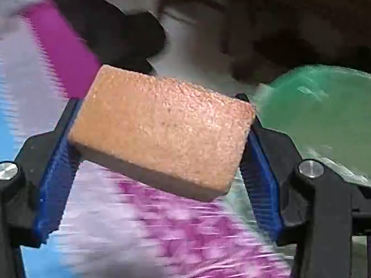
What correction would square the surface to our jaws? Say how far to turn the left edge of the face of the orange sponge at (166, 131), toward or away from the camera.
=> turn it toward the camera by 2 degrees
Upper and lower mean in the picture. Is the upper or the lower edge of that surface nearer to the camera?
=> the lower edge
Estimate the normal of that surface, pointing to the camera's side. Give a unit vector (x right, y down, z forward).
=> [0.04, -0.38, -0.92]
